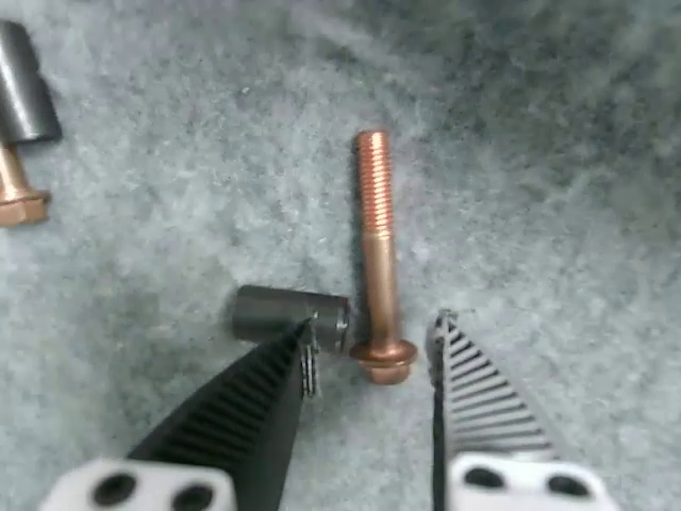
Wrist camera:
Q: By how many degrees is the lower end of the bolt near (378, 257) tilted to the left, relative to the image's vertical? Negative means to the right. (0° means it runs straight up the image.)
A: -3
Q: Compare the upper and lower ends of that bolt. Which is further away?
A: the lower end
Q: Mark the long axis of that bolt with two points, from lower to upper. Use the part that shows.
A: (386, 384) and (371, 130)
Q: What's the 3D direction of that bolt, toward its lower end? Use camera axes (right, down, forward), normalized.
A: (0.07, 0.98, 0.19)
